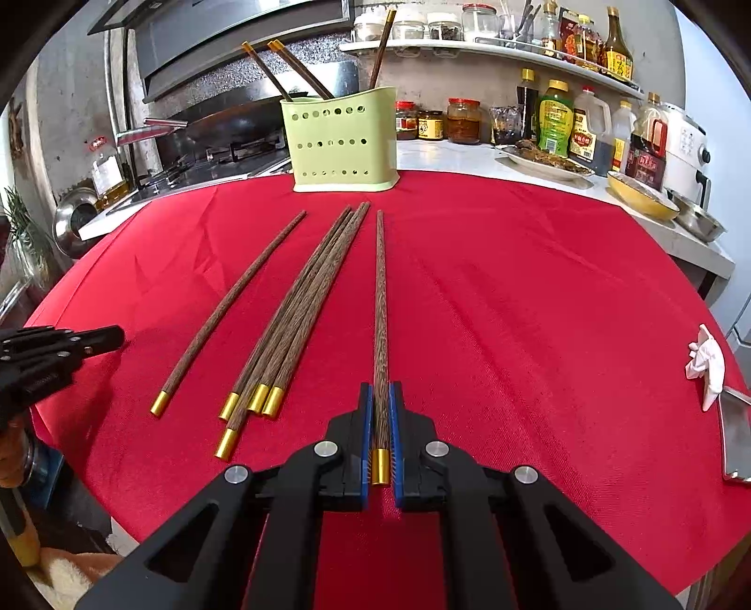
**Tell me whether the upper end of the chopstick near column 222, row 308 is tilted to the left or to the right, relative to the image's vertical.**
To the right

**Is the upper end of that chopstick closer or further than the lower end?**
Further

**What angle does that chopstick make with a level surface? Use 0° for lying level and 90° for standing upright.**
0°

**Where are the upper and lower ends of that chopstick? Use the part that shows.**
column 304, row 211 and column 154, row 415

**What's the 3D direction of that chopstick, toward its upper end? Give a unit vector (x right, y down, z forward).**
[0.19, -0.65, 0.73]

